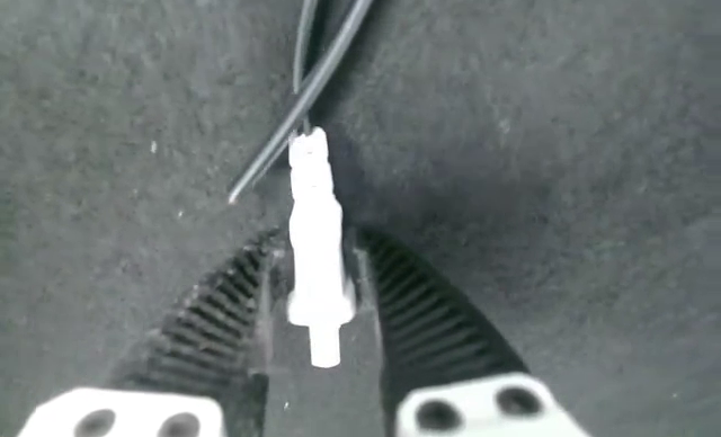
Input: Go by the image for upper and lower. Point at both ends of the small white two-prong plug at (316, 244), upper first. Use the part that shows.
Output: (308, 128) and (325, 368)
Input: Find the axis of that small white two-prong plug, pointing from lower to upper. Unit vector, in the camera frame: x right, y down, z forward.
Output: [-0.05, -0.94, -0.33]
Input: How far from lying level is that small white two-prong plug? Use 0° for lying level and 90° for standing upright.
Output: 17°.
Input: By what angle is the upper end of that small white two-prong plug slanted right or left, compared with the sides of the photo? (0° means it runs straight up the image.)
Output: 4° left.
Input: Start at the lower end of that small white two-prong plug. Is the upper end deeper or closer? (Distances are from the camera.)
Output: Closer.
